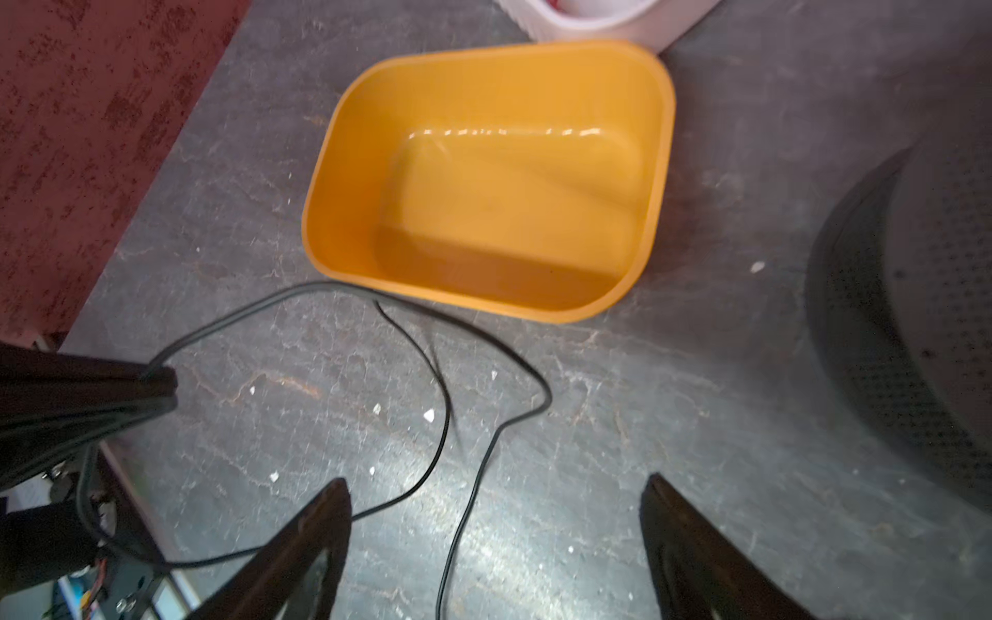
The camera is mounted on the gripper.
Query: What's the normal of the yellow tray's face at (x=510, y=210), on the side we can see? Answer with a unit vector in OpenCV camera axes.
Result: [-0.32, -0.18, -0.93]
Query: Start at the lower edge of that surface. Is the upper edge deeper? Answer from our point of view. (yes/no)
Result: yes
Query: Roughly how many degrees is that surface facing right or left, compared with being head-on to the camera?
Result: 18 degrees left
